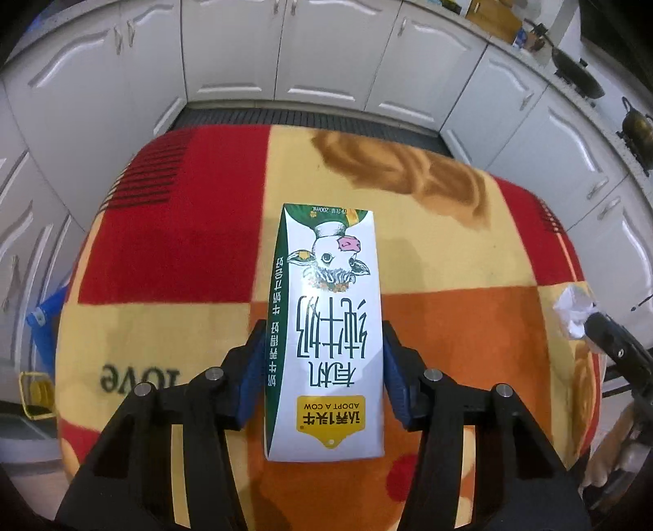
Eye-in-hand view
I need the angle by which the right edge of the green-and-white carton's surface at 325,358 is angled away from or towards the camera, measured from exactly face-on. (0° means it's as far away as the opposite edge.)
away by 6 deg
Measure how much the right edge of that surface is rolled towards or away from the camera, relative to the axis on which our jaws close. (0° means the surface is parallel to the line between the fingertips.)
away by 5 deg
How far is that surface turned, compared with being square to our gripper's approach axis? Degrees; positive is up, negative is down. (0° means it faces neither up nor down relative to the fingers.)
37
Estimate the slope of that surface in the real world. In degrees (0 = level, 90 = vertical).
6 deg
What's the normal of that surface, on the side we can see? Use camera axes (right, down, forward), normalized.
(0.11, -0.37, -0.92)
